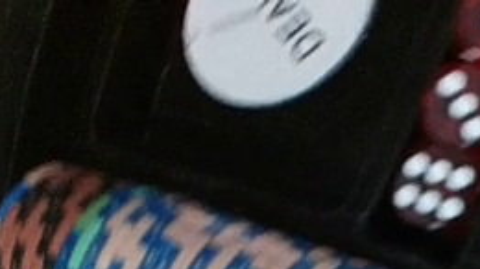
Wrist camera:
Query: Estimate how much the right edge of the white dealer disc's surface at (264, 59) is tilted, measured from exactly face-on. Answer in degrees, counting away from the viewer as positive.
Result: -31
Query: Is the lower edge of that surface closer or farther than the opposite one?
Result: Closer
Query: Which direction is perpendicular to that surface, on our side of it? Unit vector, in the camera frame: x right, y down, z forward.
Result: [-0.54, -0.09, -0.84]
